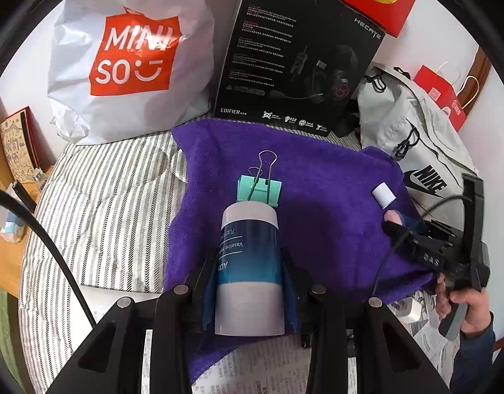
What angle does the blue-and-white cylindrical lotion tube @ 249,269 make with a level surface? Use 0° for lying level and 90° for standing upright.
1°.
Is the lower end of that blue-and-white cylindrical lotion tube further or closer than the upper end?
Closer.
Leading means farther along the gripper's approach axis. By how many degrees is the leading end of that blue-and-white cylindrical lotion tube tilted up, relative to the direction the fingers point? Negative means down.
42
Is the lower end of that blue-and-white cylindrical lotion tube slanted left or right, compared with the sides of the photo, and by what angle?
2° left.
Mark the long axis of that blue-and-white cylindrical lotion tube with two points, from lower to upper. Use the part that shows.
246,336 and 252,201
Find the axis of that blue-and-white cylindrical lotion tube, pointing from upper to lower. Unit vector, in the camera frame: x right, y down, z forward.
(-0.03, 0.82, -0.57)
